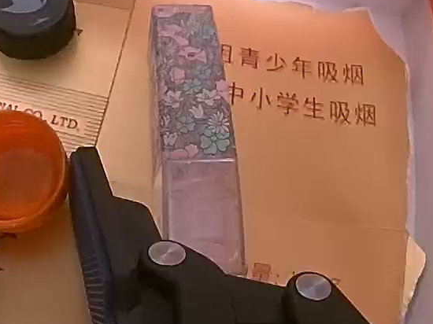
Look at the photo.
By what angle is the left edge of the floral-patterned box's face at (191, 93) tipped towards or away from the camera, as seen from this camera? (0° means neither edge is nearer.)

6° towards

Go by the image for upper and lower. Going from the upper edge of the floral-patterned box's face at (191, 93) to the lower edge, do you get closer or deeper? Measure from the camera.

closer

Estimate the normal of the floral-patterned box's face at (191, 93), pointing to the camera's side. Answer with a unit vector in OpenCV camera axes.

x=0.14, y=-0.43, z=-0.89

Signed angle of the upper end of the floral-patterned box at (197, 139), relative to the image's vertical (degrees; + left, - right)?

5

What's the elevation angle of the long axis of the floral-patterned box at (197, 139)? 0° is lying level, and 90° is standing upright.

1°

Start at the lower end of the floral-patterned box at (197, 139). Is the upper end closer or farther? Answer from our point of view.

farther

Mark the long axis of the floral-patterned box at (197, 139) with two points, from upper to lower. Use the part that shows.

(181, 1) and (203, 277)

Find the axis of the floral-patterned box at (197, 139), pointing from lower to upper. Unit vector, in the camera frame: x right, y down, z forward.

x=-0.10, y=-0.92, z=0.38

